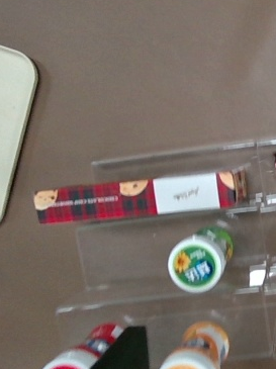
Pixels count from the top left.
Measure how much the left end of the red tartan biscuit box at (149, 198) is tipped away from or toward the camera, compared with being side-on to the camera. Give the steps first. Ends: left (35, 210); right (246, 187)
Axis, right to left (right, down, forward): (-0.91, 0.11, 0.39)
Result: away by 23 degrees
